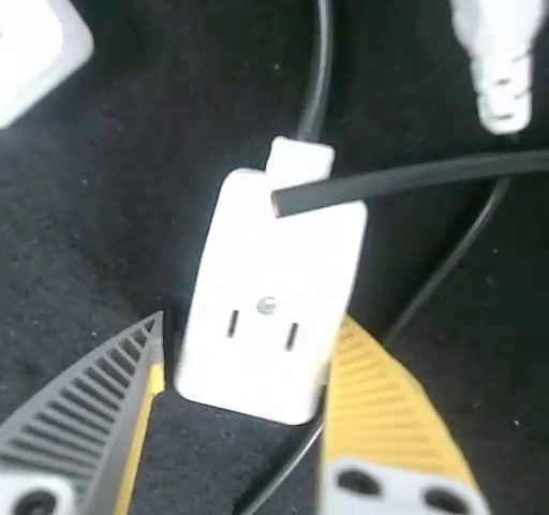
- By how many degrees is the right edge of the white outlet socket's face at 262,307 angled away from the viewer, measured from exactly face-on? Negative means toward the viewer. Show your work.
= Normal (right, down, forward): [0.12, 0.28, -0.95]
Result: 6
